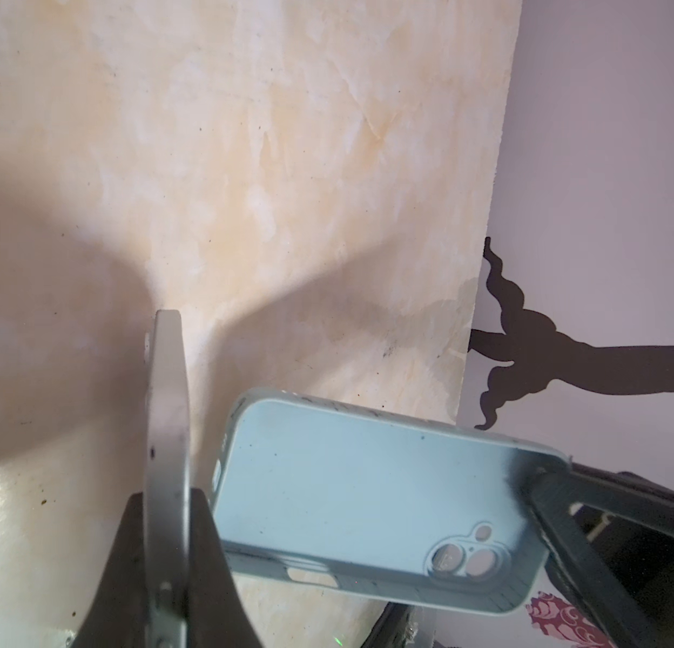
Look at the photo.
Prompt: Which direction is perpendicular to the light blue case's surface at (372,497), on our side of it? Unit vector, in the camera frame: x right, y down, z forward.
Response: x=0.46, y=0.28, z=-0.84

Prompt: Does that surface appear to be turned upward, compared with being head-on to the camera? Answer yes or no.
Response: no

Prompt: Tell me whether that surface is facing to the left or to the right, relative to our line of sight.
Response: to the right

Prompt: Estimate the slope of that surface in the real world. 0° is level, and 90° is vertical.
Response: 36 deg

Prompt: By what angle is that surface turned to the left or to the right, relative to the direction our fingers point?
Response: 2 deg to the right

